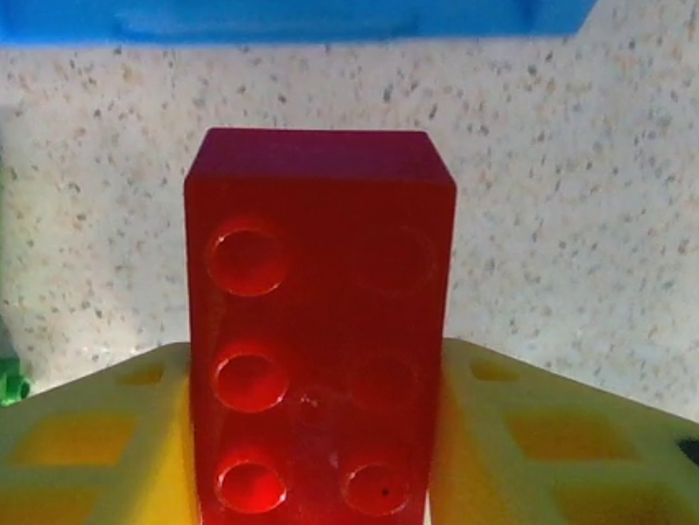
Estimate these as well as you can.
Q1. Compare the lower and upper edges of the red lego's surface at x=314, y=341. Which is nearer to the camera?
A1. the upper edge

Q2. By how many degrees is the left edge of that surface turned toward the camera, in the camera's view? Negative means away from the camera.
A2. 2

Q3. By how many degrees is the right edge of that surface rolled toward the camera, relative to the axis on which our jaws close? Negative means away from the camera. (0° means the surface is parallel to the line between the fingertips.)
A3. -1

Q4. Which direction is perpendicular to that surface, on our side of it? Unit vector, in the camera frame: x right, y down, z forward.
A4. x=0.08, y=0.38, z=-0.92

